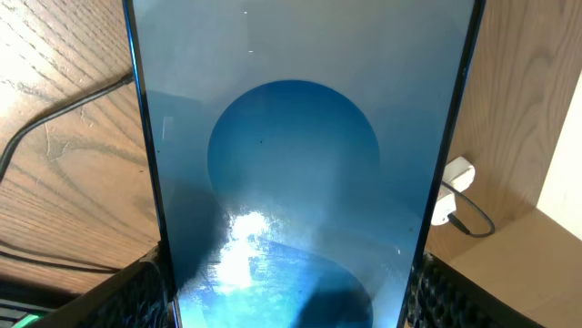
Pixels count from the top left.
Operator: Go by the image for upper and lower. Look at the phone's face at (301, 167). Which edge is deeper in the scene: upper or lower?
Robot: The lower edge.
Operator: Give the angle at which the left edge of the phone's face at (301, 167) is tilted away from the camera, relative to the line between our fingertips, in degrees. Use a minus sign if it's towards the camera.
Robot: 0
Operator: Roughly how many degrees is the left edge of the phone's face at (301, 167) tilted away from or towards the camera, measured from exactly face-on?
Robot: 2° towards the camera.
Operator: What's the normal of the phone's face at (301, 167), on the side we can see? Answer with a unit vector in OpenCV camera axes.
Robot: (-0.01, 0.36, -0.93)
